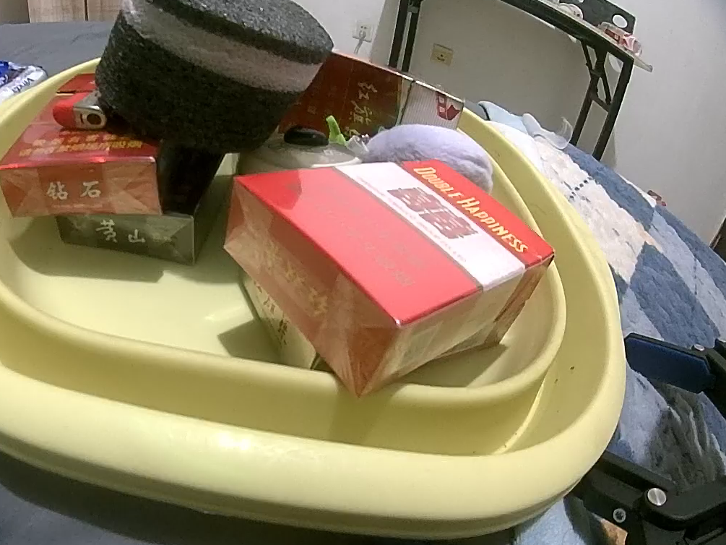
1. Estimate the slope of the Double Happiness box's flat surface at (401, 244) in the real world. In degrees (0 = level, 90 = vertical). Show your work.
Normal (right, down, forward): (0.34, -0.75, -0.57)
Up: (0.32, -0.71, -0.63)
Result: 4°.
